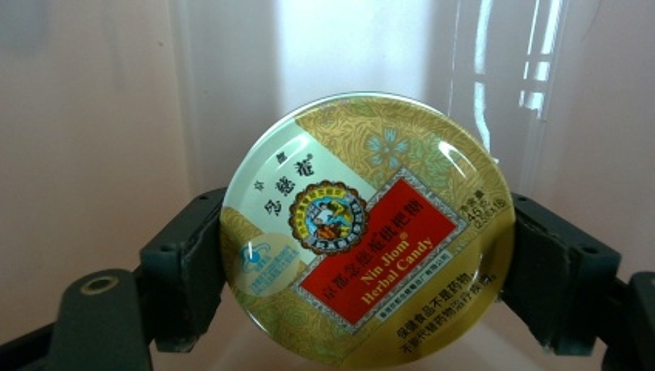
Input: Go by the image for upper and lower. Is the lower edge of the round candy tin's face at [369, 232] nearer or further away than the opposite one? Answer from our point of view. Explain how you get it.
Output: Normal (right, down, forward): x=0.01, y=0.24, z=-0.97
Result: further away
